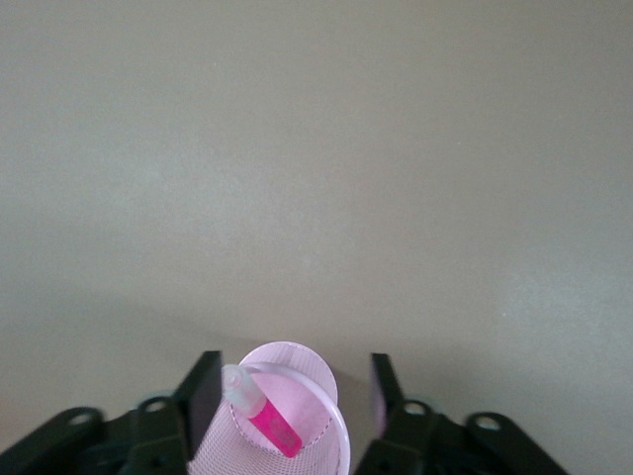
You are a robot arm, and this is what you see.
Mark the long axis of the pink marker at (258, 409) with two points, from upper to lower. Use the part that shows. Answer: (221, 368) and (297, 452)
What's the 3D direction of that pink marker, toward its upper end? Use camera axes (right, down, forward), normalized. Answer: (-0.21, -0.68, -0.70)
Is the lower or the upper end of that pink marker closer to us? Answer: upper
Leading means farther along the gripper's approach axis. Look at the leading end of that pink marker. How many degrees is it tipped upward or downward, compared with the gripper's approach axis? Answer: 49 degrees down
